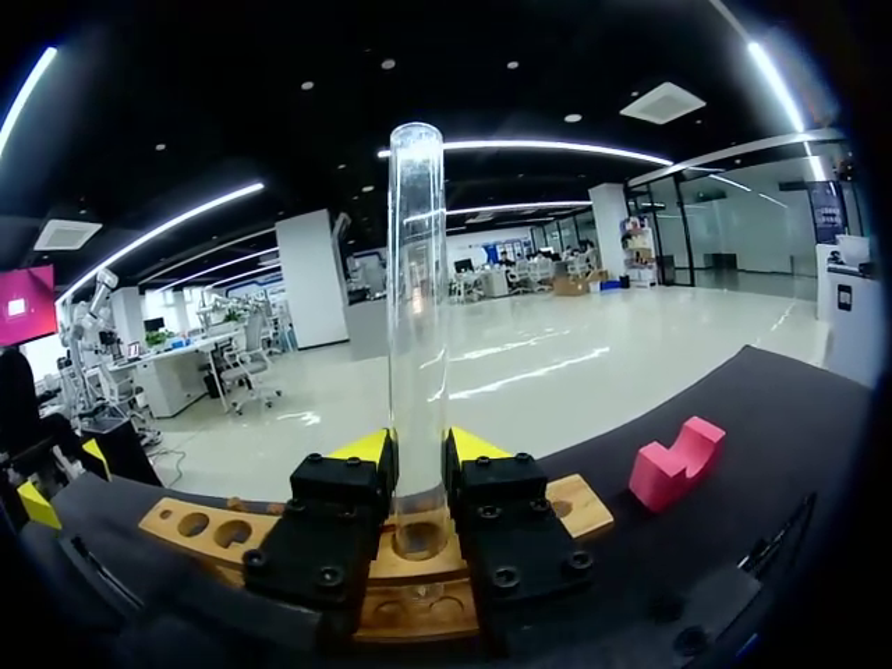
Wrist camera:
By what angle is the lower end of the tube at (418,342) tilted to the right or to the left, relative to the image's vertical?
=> 0 degrees
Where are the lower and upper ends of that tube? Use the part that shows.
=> (421,559) and (418,123)
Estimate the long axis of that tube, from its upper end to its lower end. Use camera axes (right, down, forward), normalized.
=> (0.00, 1.00, 0.06)
